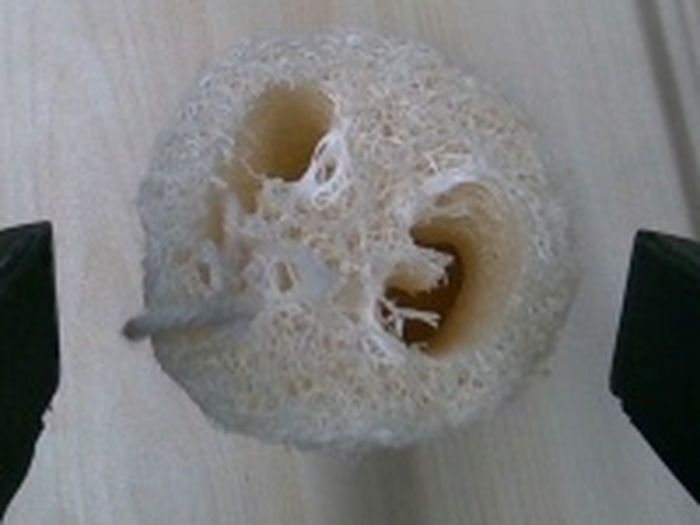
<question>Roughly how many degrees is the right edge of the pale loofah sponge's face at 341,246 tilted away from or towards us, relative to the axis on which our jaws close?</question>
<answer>0°.</answer>
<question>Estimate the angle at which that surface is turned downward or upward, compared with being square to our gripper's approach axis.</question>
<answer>27° up.</answer>
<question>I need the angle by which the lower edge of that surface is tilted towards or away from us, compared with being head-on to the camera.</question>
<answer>7° towards.</answer>
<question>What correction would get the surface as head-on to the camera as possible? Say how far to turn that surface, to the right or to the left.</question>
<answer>Turn it 6° left.</answer>
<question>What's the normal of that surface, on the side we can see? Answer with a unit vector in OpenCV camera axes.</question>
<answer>(0.12, -0.11, -0.99)</answer>
